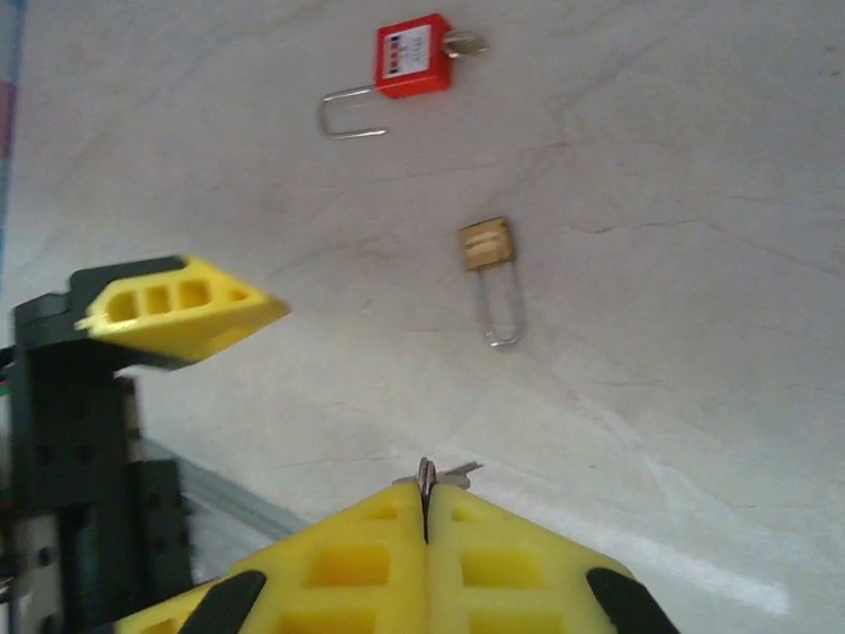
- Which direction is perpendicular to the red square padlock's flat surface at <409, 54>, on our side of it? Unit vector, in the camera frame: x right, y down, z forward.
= [-0.48, 0.02, -0.87]
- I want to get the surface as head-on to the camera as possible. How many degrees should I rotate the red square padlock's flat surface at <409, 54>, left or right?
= turn it 33° right
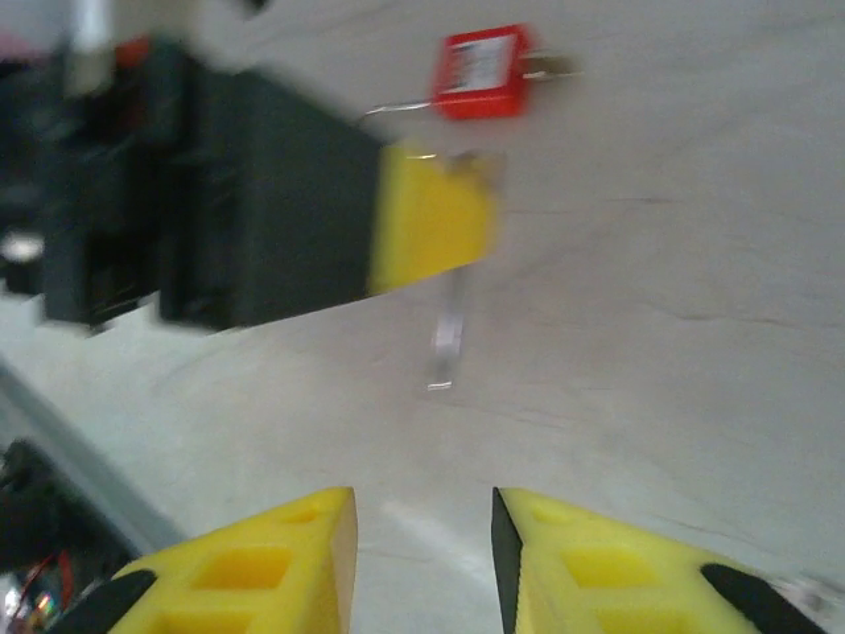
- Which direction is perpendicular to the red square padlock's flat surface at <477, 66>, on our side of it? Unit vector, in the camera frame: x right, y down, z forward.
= [-0.52, -0.14, -0.84]
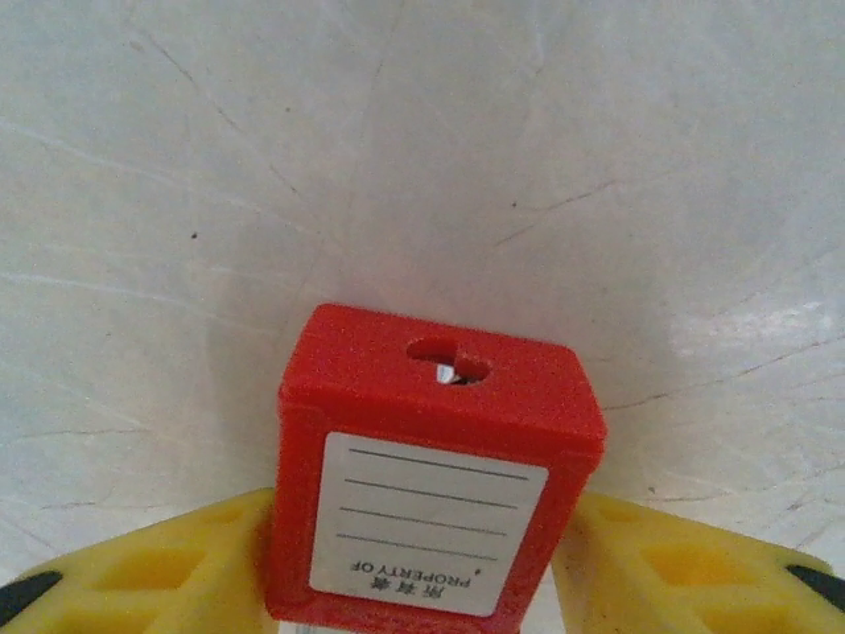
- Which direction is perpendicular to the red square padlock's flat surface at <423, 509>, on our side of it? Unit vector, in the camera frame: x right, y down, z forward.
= [-0.02, 0.44, -0.90]
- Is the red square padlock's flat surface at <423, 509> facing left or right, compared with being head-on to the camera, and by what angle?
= 2° left
